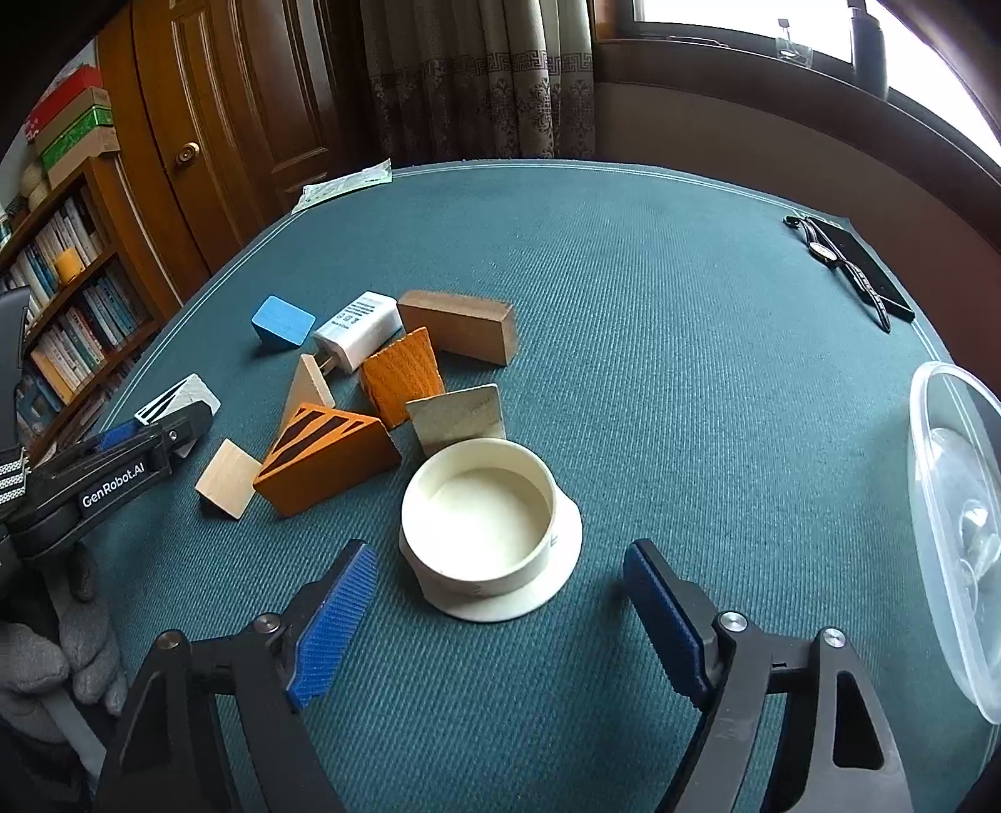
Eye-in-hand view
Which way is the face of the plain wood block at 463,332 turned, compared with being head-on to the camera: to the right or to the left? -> Left.
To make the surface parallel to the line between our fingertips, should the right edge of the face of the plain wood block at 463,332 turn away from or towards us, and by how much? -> Turn it away from us by 26°.
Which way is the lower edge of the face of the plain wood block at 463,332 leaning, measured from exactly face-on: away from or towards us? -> Away.
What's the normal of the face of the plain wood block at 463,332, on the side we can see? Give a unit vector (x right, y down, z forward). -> x=-0.44, y=0.68, z=-0.59
